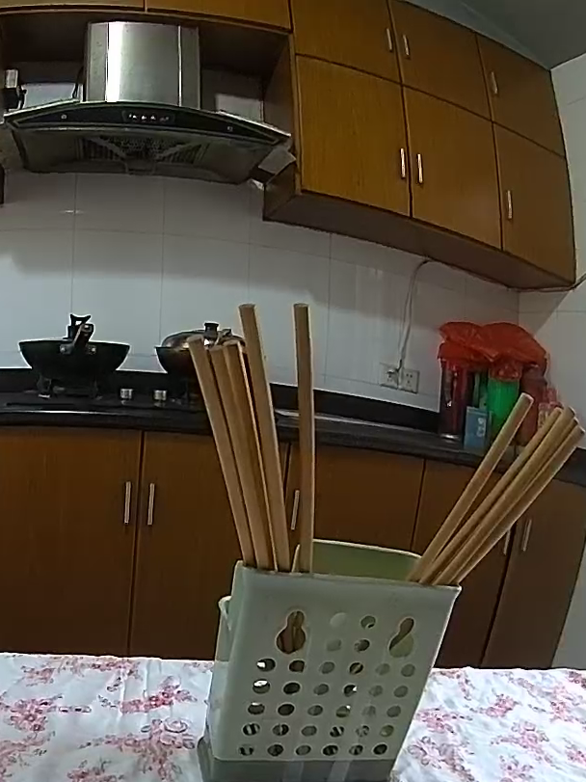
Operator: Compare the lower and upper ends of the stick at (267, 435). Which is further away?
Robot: Lower
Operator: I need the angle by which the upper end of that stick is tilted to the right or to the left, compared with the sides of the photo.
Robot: 8° left
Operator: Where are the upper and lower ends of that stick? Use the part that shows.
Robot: (246, 304) and (281, 568)
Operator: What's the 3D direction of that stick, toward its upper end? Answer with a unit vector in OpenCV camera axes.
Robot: (-0.09, -0.92, -0.37)
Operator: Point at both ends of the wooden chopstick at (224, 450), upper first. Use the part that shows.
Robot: (195, 336) and (249, 566)
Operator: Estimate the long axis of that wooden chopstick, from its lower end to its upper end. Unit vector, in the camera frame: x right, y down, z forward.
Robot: (-0.13, -0.90, -0.42)
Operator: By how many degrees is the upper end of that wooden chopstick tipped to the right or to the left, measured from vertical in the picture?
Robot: 13° left
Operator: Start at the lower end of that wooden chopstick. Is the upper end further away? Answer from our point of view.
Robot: Nope
